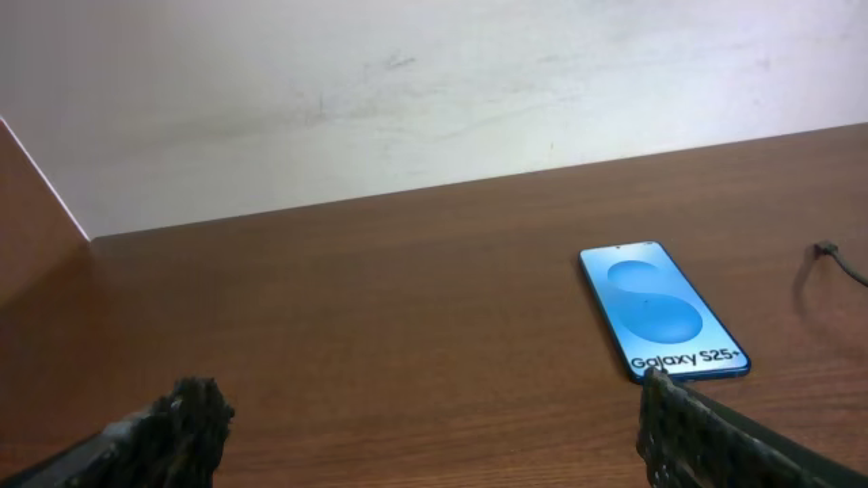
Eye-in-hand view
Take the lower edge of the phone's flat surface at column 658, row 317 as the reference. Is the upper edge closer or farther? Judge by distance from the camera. farther
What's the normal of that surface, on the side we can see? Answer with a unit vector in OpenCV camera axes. x=-0.19, y=-0.85, z=-0.50
